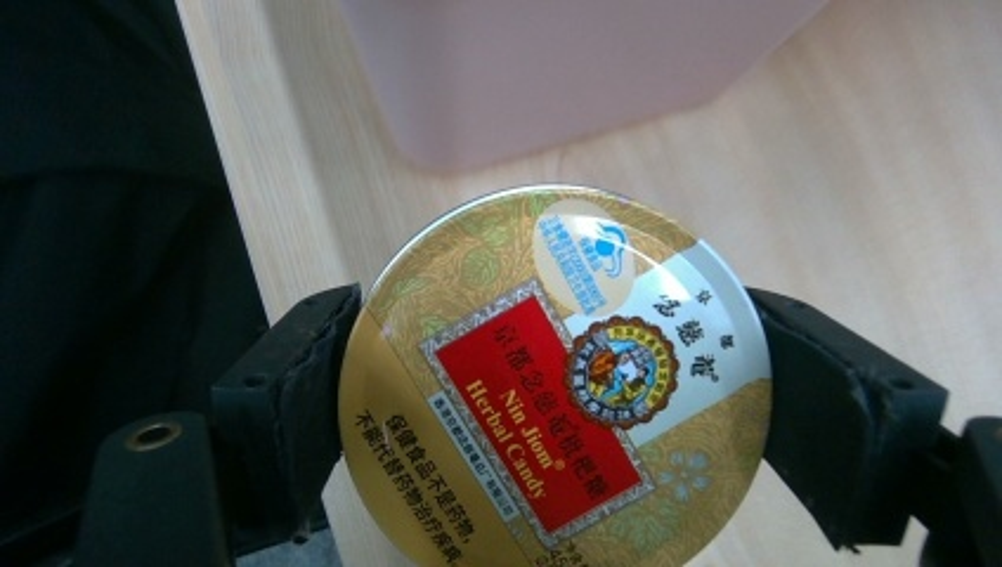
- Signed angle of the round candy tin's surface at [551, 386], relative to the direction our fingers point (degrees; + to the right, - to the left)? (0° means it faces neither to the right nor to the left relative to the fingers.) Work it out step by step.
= Normal (right, down, forward): x=0.03, y=0.10, z=-0.99
Fingers: x=-0.01, y=-0.31, z=0.95
Result: 1
